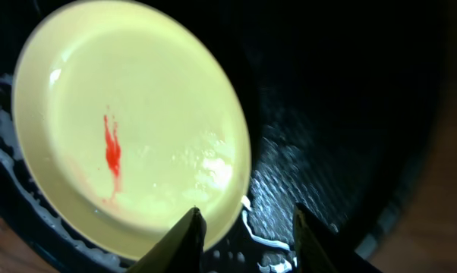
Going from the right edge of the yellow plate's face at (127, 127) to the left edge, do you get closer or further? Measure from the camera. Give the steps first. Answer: Normal (right, down, forward): (-0.29, 0.28, -0.92)
Result: Further.
